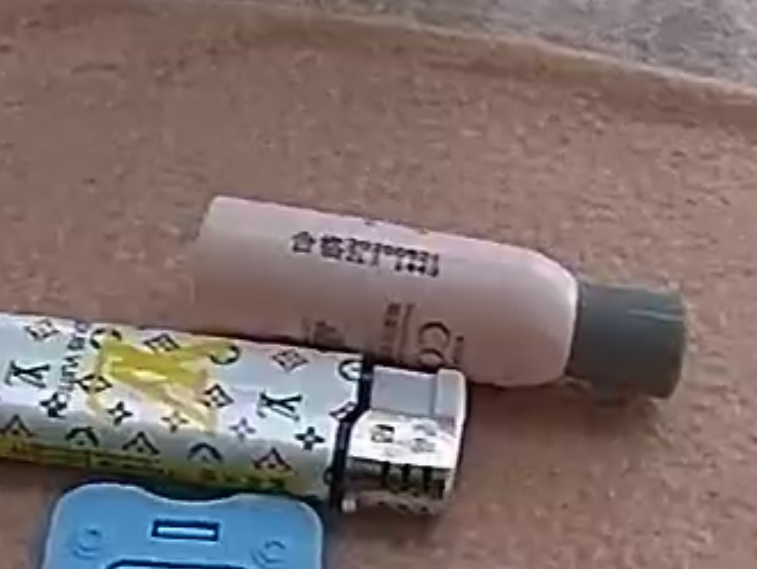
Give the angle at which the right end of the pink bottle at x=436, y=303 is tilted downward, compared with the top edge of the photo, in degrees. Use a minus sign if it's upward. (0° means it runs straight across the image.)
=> 13
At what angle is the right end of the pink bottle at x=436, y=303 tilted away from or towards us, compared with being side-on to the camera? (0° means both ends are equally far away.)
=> away by 5 degrees
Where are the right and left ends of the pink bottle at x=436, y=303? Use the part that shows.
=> x=684, y=365 and x=185, y=248
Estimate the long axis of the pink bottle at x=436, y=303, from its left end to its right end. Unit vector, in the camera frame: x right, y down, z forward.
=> x=0.98, y=0.21, z=0.04
